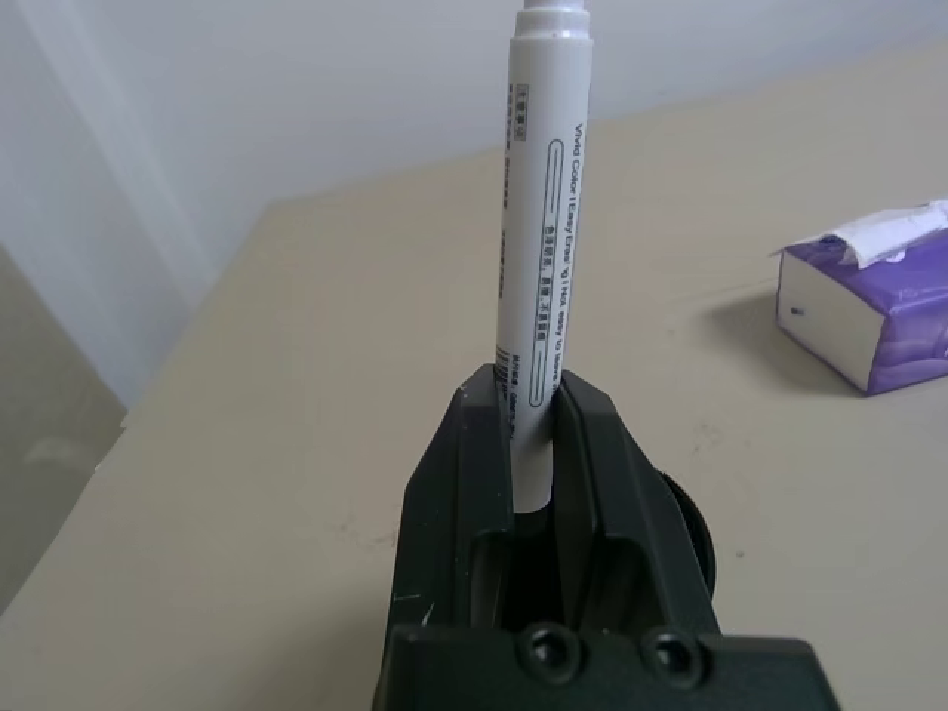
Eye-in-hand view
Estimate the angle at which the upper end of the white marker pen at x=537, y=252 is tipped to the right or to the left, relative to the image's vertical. 4° to the right
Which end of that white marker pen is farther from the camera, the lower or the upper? the lower end
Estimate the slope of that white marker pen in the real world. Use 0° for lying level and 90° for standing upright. 73°
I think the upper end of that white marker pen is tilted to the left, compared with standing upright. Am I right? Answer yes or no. no
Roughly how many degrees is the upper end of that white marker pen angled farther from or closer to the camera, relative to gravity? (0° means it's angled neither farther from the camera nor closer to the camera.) 10° farther from the camera
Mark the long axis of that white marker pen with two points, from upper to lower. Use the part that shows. x=556, y=0 and x=520, y=473
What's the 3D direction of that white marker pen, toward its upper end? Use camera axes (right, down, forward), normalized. [0.03, -0.90, -0.43]
